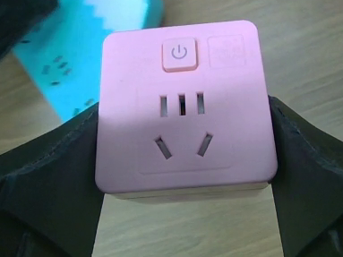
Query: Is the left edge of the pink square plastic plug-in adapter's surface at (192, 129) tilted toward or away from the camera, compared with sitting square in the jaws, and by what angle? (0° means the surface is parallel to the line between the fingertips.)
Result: 1 degree away from the camera
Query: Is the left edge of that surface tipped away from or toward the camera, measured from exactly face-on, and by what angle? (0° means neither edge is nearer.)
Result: 4 degrees away from the camera
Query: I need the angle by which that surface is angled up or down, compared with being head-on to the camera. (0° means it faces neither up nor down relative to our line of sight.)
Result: 8 degrees up
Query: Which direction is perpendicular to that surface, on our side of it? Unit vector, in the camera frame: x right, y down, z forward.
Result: x=-0.12, y=-0.14, z=-0.98
